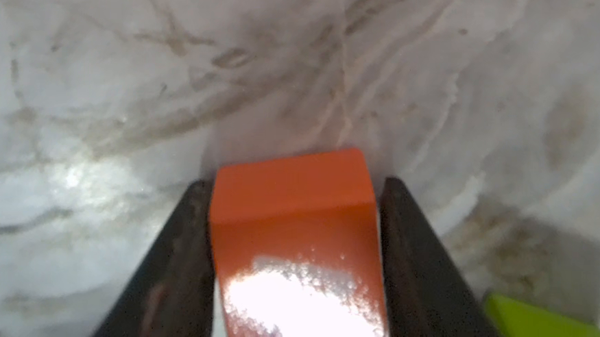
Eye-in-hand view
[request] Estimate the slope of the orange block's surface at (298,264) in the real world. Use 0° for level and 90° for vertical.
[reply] 5°
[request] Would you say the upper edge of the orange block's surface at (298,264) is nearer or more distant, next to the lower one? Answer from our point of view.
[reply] nearer
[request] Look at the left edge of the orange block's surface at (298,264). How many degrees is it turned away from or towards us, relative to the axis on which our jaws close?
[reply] towards us by 3°
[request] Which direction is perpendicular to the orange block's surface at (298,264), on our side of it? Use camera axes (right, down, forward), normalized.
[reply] (0.05, 0.49, -0.87)
